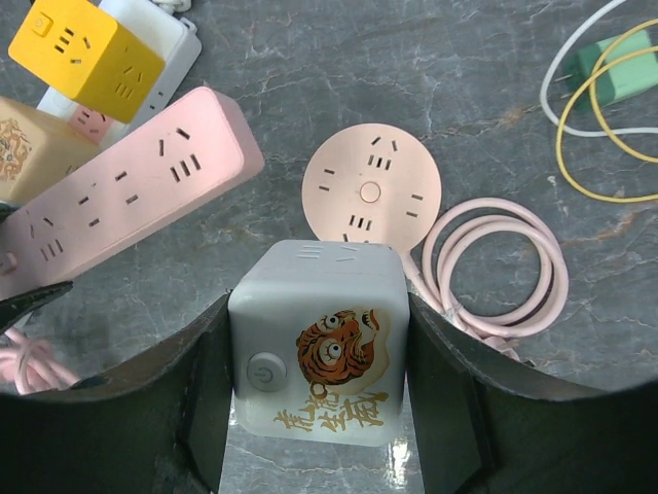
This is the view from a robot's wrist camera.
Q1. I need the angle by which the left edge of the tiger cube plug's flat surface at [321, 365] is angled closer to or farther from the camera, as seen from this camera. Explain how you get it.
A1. Normal (right, down, forward): x=-0.08, y=0.22, z=-0.97
Result: farther from the camera by 6 degrees

